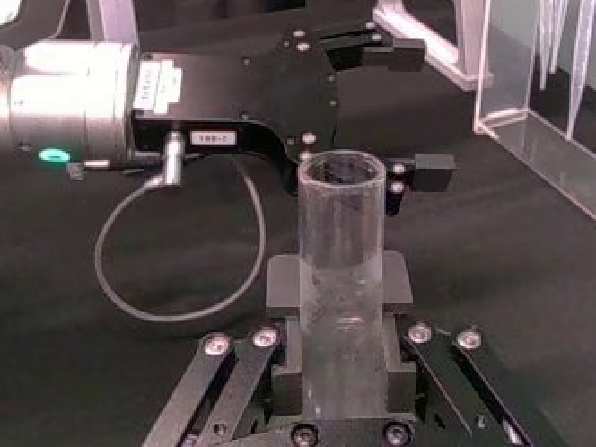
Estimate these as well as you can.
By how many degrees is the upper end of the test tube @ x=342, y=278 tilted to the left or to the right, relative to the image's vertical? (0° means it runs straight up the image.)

0°

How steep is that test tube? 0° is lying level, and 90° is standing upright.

68°

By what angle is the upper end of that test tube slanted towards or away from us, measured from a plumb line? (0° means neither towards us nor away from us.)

away by 22°

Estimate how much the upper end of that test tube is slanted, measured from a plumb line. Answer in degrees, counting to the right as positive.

0

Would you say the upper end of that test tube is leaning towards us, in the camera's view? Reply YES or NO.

YES

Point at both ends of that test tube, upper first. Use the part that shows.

x=341, y=151 and x=343, y=419

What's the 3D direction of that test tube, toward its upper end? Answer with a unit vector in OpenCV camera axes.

x=-0.01, y=-0.96, z=-0.29

